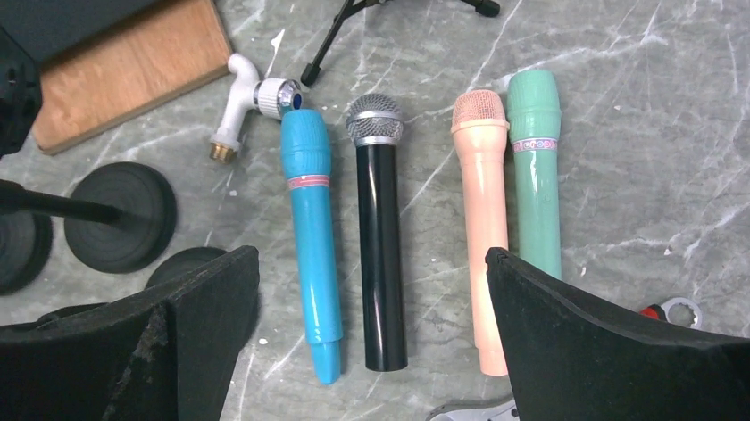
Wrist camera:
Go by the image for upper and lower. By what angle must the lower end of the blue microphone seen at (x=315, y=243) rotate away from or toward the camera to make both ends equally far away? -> Turn it away from the camera by 1 degree
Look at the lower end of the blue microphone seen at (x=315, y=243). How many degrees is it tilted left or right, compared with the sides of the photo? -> Right by 5 degrees
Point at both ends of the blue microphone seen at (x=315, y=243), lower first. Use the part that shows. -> (x=329, y=384) and (x=303, y=109)
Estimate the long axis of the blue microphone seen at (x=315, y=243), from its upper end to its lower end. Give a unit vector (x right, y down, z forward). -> [0.11, 0.99, -0.08]
